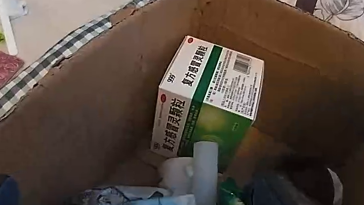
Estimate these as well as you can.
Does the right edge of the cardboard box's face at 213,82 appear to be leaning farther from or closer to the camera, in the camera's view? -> Farther
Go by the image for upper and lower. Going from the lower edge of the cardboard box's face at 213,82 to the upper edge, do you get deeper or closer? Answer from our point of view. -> Deeper
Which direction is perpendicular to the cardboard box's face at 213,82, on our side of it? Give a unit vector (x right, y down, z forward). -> (0.16, -0.65, -0.74)
